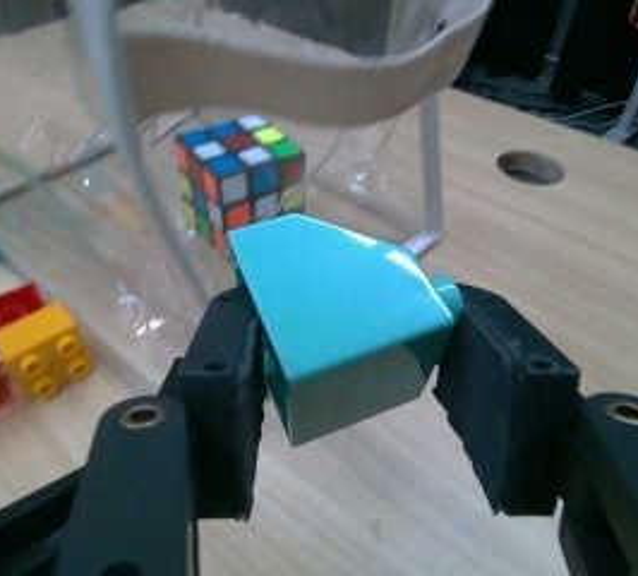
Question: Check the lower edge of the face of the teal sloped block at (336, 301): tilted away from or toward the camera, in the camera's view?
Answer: Toward.

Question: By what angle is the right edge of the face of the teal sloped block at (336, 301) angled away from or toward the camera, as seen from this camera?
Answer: Away by 2°.

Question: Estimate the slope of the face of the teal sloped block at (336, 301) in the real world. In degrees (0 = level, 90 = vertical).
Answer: 7°.

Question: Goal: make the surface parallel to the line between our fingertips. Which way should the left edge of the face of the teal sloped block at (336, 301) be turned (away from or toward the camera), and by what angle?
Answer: Turn it toward the camera by 1°.

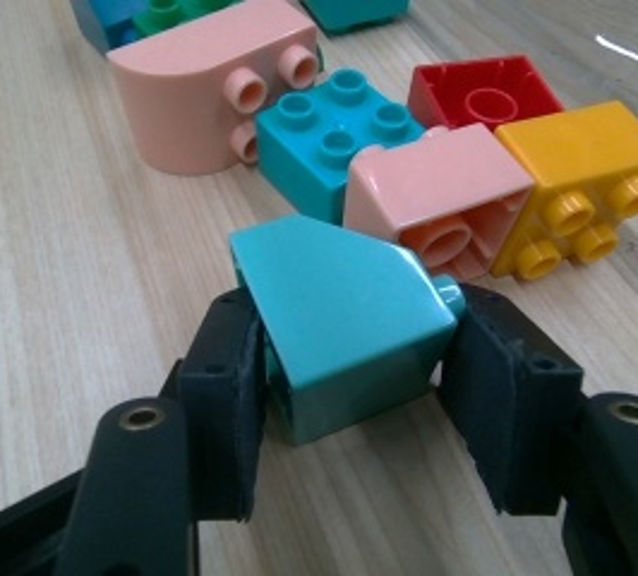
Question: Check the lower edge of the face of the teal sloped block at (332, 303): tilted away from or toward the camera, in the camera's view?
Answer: Toward.

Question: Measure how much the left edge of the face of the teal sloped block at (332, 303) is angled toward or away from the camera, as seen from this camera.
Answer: Toward by 3°.

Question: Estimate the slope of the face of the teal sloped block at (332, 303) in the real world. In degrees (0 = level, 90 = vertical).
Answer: 3°.

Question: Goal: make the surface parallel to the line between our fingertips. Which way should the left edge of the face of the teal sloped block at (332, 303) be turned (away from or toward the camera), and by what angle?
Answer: Turn it away from the camera by 1°.

